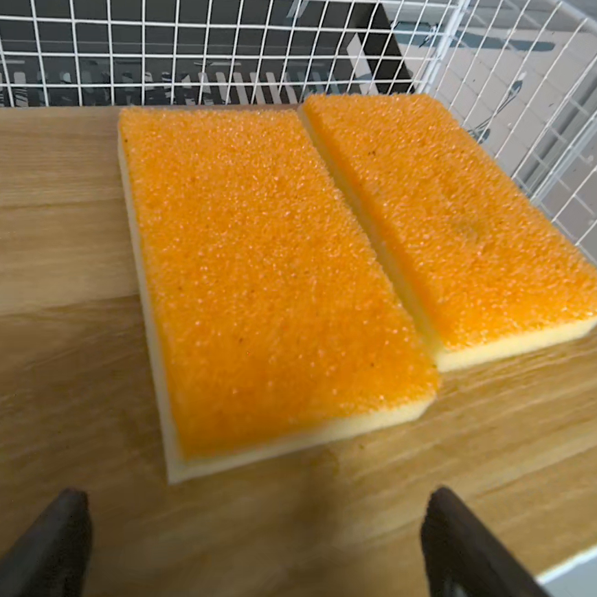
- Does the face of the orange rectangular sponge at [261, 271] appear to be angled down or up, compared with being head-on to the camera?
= up
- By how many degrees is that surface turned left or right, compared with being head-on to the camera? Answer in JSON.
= {"direction": "right", "degrees": 15}
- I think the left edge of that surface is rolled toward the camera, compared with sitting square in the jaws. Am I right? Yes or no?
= yes
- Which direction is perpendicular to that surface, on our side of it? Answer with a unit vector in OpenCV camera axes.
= x=0.26, y=-0.58, z=-0.77
